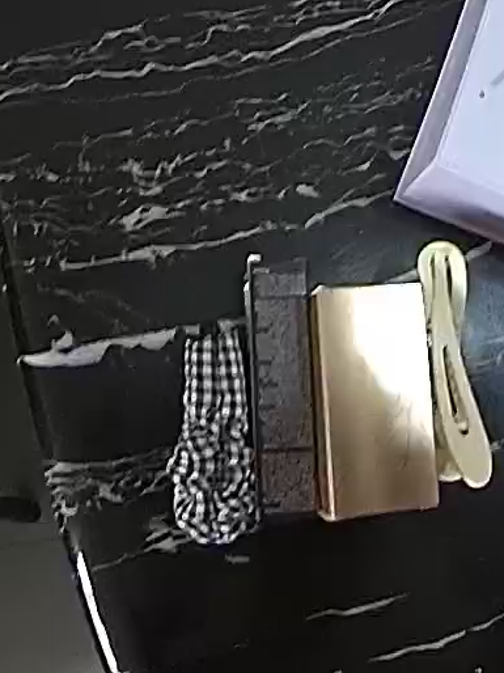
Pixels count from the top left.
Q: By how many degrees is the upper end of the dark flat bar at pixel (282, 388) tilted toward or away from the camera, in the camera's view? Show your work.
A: Ends: upper (277, 256); lower (286, 518)
Axis, lower to upper (right, down, forward): [-0.03, -1.00, 0.09]
Result: away by 1°
